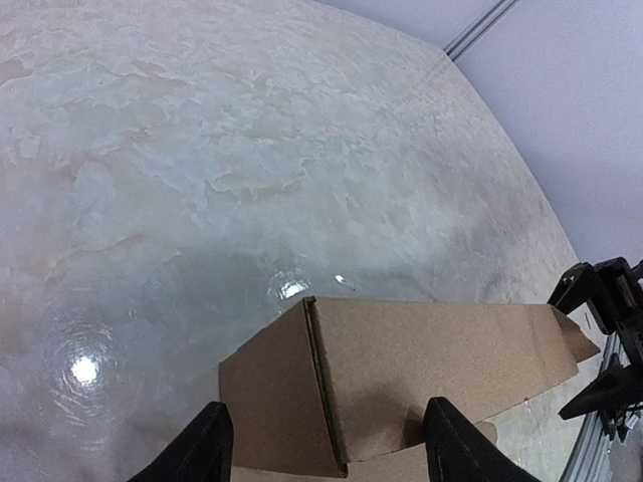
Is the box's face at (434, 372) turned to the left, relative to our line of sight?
No
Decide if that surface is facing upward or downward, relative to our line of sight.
Up
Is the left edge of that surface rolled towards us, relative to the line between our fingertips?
Yes
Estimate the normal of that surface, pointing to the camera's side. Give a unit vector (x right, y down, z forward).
[0.50, -0.54, -0.67]
